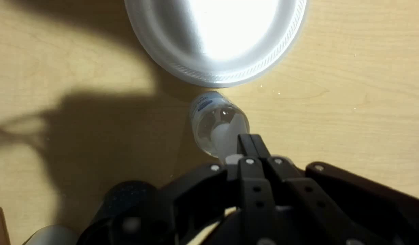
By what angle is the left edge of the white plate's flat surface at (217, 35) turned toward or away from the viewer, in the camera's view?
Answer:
10 deg toward the viewer
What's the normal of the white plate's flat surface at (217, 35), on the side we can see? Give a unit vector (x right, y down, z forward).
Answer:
(0.14, 0.19, -0.97)
